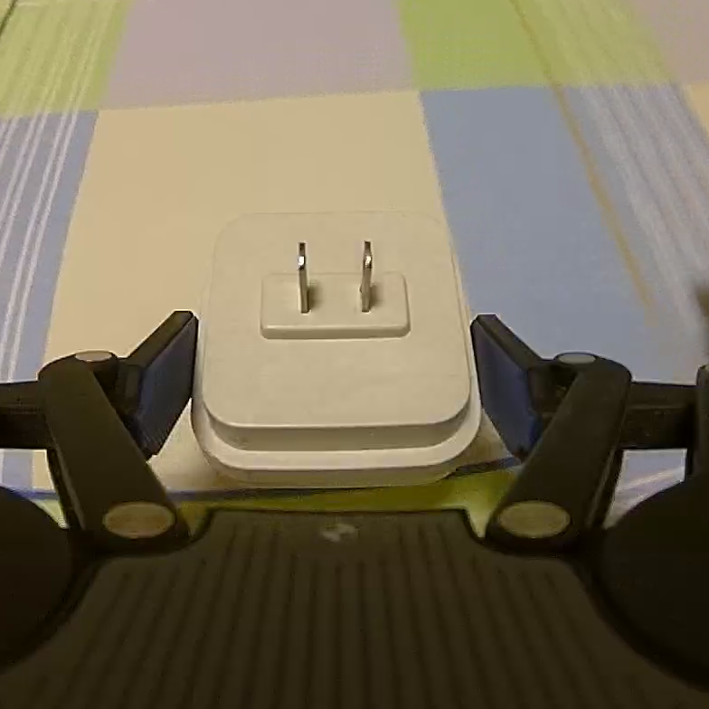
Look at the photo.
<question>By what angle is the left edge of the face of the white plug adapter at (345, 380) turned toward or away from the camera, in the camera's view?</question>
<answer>0°</answer>
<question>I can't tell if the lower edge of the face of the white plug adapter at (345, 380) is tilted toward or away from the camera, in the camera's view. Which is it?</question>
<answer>toward the camera</answer>
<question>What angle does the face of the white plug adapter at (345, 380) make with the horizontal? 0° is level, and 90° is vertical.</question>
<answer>4°</answer>
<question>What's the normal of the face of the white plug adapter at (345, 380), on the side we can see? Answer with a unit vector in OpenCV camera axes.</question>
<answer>x=0.02, y=-0.50, z=-0.86</answer>
